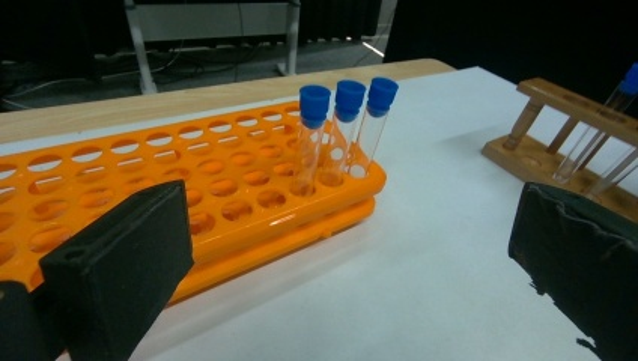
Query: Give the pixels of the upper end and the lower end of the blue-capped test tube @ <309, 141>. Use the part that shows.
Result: <318, 85> and <301, 196>
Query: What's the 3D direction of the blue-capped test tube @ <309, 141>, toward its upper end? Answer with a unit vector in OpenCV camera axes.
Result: x=0.14, y=-0.69, z=-0.71
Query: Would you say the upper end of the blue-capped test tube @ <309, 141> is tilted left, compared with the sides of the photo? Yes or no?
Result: no
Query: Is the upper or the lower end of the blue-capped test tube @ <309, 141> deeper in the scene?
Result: lower
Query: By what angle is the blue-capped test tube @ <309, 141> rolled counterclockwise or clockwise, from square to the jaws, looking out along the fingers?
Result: clockwise by 9°
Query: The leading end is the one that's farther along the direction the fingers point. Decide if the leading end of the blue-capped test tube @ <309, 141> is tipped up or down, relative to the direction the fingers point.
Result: down
